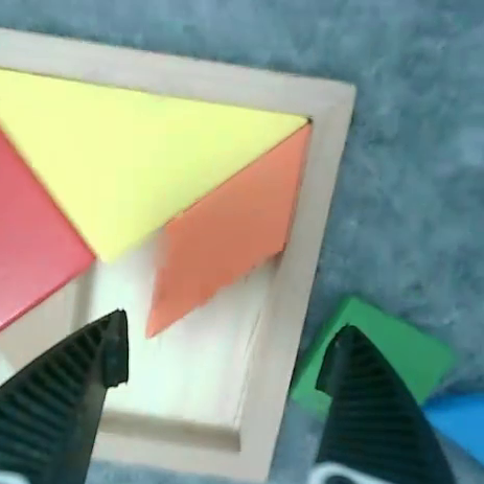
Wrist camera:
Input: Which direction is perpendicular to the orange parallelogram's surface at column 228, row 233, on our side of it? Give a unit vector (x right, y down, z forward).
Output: [0.16, 0.15, -0.98]
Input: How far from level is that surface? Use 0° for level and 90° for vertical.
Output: 1 degree
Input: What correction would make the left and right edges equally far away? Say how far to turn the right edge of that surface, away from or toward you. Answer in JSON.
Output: {"turn": "toward", "degrees": 7}
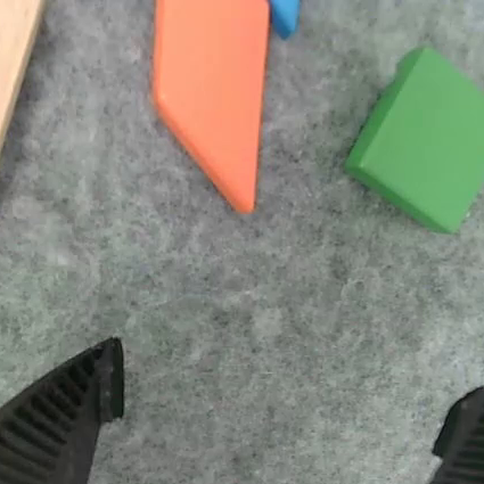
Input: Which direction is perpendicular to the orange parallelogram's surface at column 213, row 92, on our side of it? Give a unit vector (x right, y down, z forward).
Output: [0.38, 0.06, -0.92]
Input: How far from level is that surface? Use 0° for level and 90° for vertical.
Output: 1 degree
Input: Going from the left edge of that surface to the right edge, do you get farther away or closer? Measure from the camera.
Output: farther away
